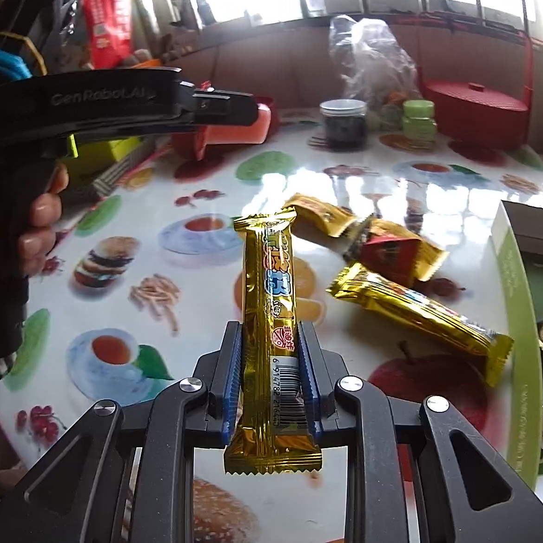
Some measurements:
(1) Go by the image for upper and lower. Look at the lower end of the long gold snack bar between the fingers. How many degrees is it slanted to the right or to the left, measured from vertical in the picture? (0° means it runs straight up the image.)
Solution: 1 degree to the right
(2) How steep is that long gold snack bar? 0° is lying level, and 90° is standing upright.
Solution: 9 degrees
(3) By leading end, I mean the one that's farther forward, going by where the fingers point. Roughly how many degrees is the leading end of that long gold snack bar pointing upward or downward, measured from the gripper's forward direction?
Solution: 37 degrees upward
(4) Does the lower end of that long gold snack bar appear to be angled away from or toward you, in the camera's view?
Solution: Toward me
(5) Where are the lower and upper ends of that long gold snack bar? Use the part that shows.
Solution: x=271, y=473 and x=268, y=209
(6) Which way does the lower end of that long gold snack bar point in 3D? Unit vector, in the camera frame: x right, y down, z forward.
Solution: x=0.02, y=0.82, z=-0.56
